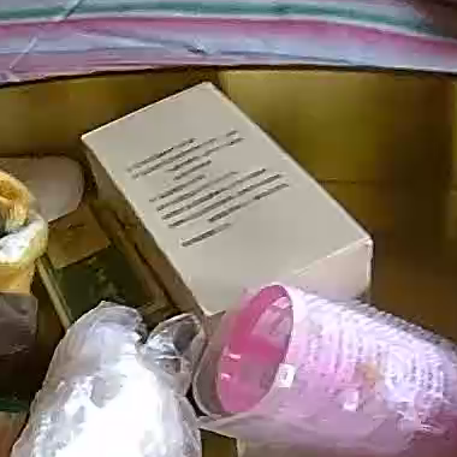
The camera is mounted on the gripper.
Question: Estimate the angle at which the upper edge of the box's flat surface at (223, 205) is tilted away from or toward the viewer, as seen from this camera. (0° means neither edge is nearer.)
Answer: 48° away from the viewer.

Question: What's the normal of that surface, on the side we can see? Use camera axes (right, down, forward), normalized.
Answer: [-0.14, -0.72, -0.68]

